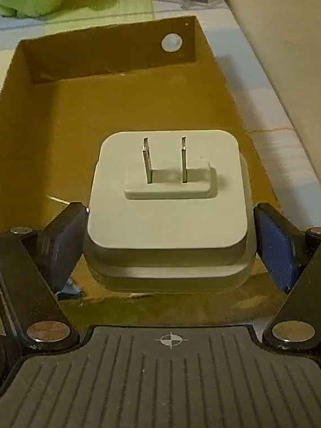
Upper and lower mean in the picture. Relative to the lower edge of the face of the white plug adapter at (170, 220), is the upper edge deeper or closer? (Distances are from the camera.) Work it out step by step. Normal (right, down, forward): [-0.10, -0.56, -0.82]
Result: Deeper
